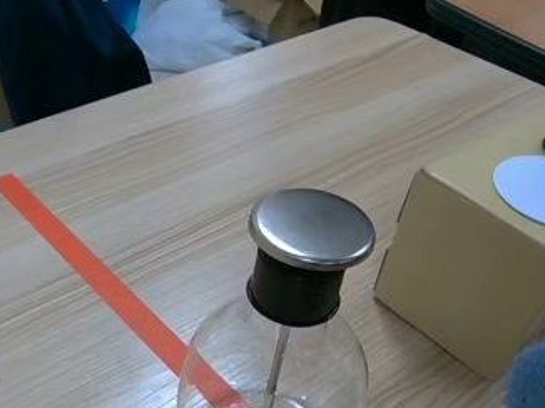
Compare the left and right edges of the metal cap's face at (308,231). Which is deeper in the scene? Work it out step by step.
Normal (right, down, forward): (0.13, -0.79, -0.59)
Result: the right edge
